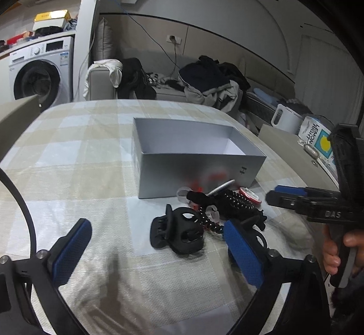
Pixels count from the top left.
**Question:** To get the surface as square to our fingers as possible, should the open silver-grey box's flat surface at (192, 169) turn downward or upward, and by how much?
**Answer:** Turn it upward by 26°.

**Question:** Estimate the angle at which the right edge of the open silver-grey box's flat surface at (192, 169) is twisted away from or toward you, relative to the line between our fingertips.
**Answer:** Away from me by 12°.

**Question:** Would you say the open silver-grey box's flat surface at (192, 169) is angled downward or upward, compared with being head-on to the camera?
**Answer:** Downward.

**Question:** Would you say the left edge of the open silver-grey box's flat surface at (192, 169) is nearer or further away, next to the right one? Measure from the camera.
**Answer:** Nearer.

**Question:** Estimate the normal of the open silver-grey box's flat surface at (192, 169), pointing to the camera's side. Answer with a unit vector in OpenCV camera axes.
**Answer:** (0.33, 0.61, -0.72)

